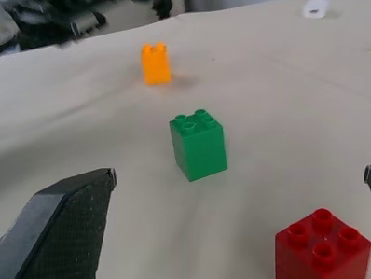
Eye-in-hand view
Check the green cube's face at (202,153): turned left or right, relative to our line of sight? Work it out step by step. Normal (right, down, forward): (0.32, 0.40, -0.86)
Result: right
